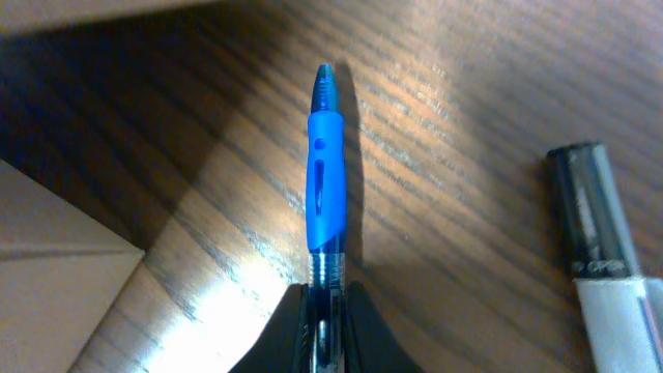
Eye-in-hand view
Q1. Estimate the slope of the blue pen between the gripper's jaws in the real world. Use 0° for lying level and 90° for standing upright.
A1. 2°

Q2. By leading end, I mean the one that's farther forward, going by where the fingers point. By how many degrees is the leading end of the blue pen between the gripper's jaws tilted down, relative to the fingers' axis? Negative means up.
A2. -54

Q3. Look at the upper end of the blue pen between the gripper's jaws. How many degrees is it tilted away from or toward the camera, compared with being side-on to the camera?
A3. 8° away from the camera

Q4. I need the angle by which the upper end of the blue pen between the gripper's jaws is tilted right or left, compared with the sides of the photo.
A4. 0°

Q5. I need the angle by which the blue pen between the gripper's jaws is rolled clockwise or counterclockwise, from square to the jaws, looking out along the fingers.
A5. 1° counterclockwise

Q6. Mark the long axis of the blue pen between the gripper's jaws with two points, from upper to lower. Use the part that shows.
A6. [325, 64] and [326, 372]

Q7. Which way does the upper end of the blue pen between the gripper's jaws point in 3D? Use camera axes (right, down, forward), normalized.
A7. (-0.01, -0.98, 0.20)

